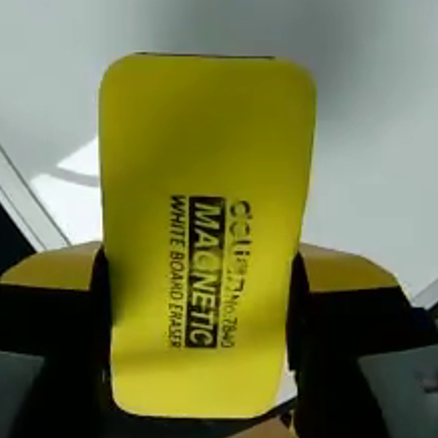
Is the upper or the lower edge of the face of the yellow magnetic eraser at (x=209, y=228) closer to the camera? upper
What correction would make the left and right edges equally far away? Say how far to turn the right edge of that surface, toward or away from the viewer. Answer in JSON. {"turn": "toward", "degrees": 1}
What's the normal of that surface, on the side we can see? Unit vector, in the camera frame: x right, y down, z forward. (0.03, 0.37, -0.93)
